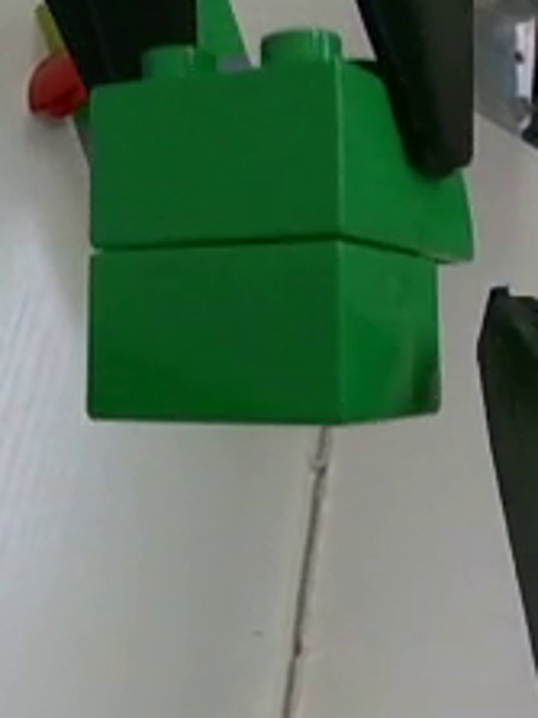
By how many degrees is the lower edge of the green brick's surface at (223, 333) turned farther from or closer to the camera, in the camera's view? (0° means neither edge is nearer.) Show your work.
Normal (right, down, forward): x=-0.43, y=0.01, z=-0.90
Result: closer by 1°

